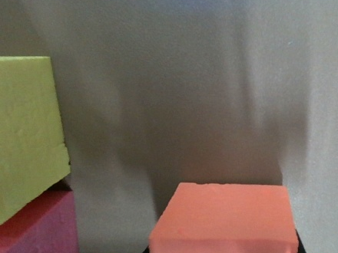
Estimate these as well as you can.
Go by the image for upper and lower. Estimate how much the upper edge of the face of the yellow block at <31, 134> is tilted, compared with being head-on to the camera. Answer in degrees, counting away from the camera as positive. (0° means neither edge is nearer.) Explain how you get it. Normal (right, down, forward): x=0.98, y=-0.01, z=-0.19
Result: 1
